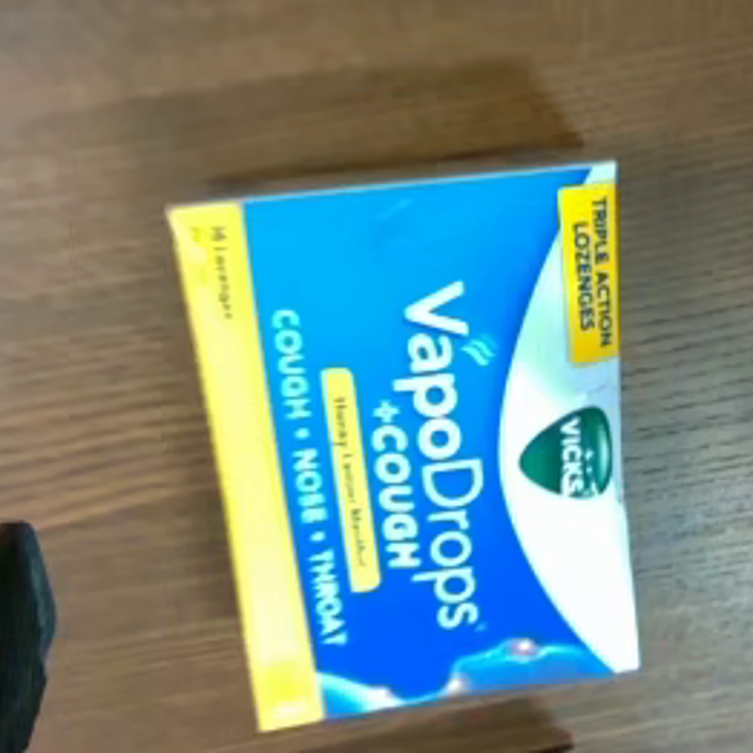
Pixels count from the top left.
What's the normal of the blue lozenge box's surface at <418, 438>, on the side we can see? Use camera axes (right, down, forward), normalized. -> [0.03, 0.36, -0.93]
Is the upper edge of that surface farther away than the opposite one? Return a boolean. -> false
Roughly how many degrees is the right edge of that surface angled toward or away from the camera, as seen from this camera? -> away from the camera by 5°
